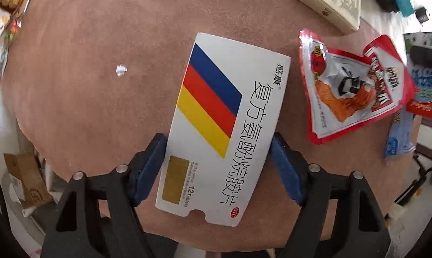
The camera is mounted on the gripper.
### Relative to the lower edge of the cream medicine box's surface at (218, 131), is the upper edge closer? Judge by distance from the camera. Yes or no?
Yes

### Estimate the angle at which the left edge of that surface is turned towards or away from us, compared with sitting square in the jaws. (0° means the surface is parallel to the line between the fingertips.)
Away by 2°

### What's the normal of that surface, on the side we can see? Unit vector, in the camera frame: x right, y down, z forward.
(-0.04, 0.16, -0.99)

